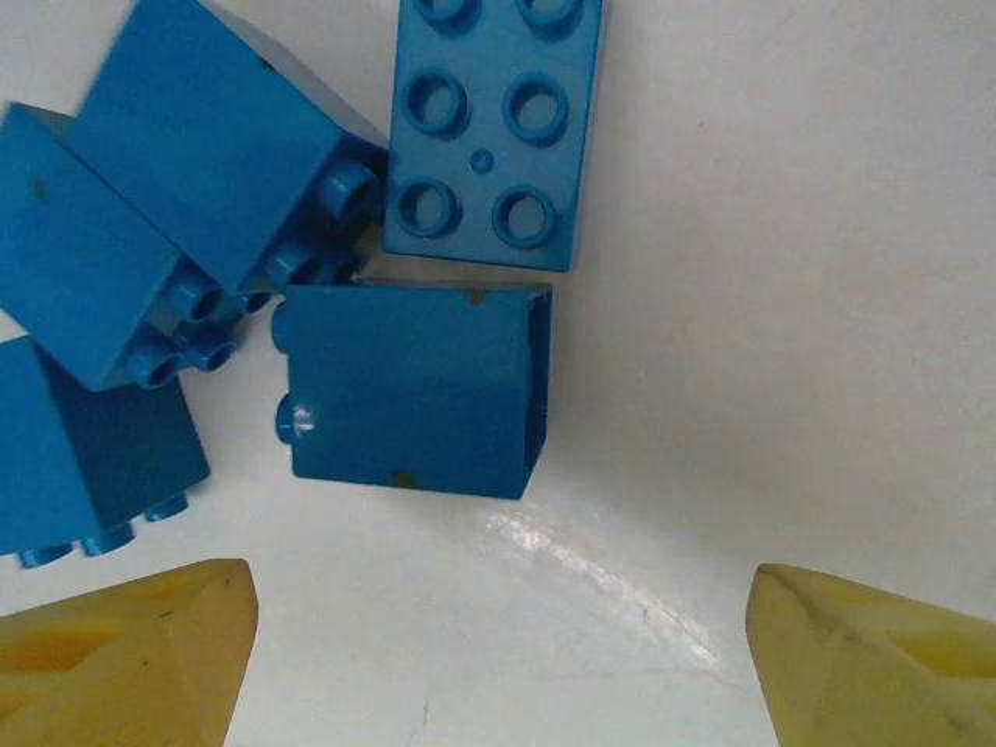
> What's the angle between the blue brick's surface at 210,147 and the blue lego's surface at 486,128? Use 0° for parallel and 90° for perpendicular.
2°.
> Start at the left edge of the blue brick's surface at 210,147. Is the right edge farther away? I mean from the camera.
No.
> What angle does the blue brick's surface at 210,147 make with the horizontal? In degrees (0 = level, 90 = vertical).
1°.
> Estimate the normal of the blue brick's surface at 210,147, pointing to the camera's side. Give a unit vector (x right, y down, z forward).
(-0.19, 0.19, -0.96)
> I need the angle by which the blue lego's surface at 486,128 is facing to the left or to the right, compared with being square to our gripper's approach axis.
12° to the left.
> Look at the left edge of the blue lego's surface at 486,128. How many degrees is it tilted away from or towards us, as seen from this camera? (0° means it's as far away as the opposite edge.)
13° away from us.
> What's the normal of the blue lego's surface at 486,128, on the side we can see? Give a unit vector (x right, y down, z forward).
(-0.21, 0.16, -0.97)
